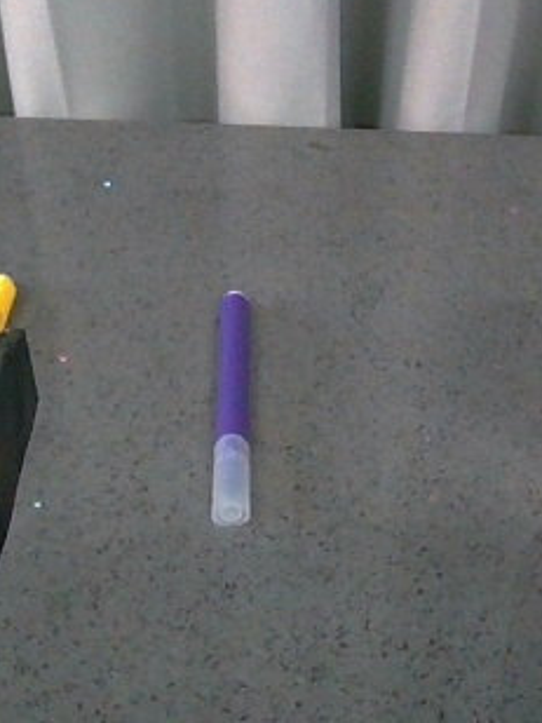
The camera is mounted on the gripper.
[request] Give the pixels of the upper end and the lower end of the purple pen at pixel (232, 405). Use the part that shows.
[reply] (234, 292) and (231, 524)
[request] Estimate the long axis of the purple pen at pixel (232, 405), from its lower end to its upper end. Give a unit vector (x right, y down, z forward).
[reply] [-0.03, -0.68, 0.73]
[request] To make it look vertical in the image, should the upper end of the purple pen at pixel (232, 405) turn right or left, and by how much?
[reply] turn it left by 1 deg
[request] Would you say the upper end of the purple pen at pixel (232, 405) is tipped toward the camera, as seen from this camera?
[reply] no
